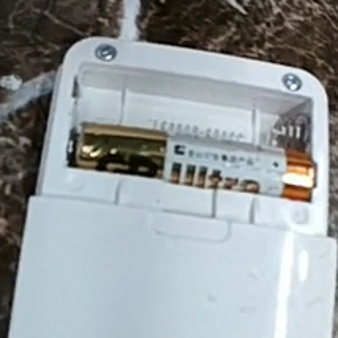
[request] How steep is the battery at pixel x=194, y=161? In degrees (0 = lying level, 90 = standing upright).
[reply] 4°
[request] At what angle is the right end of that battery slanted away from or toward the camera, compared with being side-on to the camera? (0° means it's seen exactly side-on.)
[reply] 4° away from the camera
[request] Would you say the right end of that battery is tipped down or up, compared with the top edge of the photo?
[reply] down
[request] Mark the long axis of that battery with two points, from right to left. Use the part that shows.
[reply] x=316, y=181 and x=72, y=145
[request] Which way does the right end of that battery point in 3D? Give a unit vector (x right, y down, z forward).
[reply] [0.99, 0.13, 0.02]
